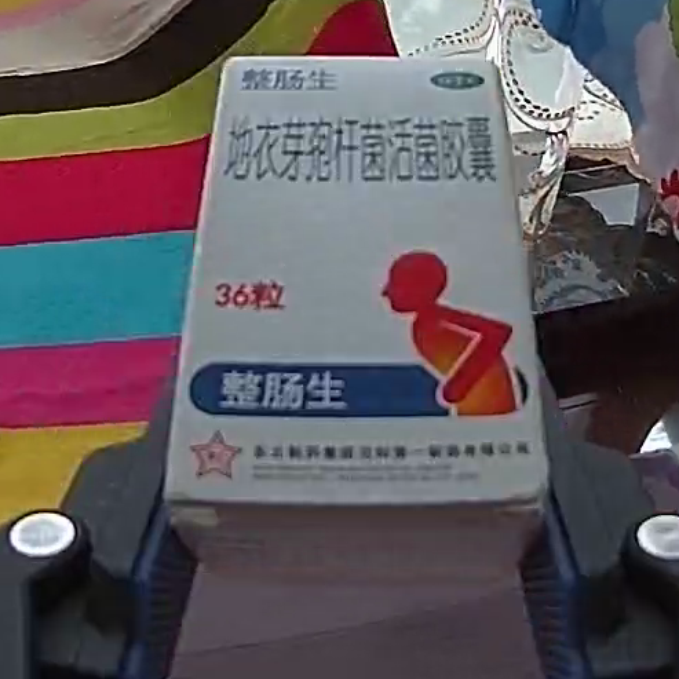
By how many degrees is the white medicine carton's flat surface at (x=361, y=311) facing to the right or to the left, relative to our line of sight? to the left by 1°
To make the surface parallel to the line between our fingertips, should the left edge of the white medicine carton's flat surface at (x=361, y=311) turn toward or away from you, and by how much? turn it toward me by 1°
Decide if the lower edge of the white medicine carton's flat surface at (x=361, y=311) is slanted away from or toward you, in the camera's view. toward me
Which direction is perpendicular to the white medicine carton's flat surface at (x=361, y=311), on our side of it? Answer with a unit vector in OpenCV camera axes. x=-0.04, y=-0.44, z=-0.90
